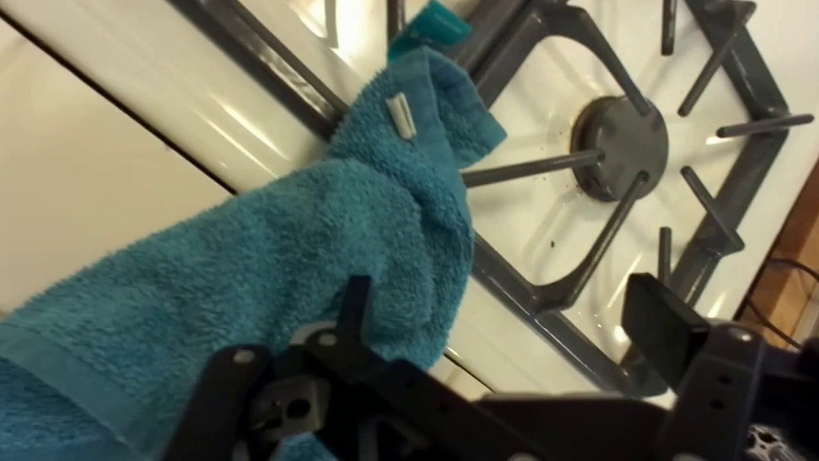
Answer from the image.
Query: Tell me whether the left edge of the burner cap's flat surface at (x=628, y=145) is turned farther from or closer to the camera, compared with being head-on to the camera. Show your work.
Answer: Normal (right, down, forward): (0.40, 0.08, -0.91)
Result: Closer
